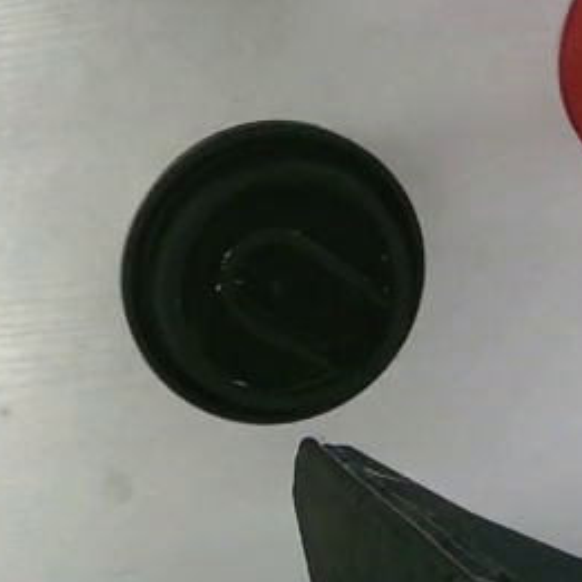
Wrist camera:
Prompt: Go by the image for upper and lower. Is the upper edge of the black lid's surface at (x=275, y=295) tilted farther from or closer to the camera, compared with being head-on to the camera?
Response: Closer to the camera.

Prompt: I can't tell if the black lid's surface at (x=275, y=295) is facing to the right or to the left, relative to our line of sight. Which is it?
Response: To the right.

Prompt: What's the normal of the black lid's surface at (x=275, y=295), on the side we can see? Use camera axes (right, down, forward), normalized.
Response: (0.26, 0.21, -0.94)

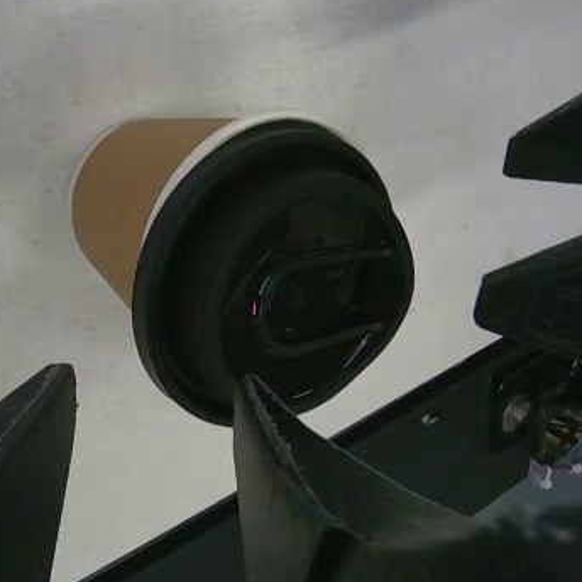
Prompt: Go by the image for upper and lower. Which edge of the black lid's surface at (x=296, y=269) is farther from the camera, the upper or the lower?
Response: The lower edge.

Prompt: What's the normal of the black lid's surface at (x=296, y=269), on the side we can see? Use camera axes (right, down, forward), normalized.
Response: (0.64, 0.32, -0.70)

